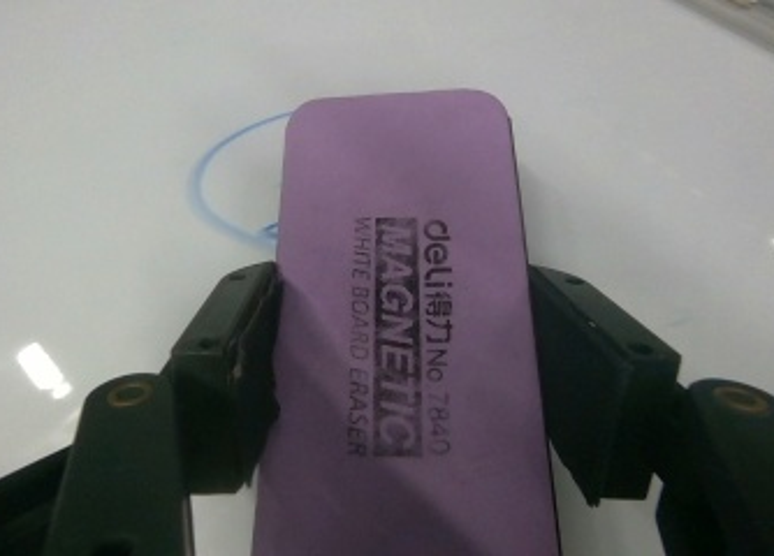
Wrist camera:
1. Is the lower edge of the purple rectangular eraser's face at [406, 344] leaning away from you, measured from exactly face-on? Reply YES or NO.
NO
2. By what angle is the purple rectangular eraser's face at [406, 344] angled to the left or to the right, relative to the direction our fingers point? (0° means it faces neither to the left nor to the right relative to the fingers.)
8 degrees left.
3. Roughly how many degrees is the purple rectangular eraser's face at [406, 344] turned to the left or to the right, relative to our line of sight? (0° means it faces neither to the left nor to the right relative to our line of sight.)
0 degrees.
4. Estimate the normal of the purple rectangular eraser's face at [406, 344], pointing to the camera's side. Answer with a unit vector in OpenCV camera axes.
(-0.03, -0.32, -0.95)
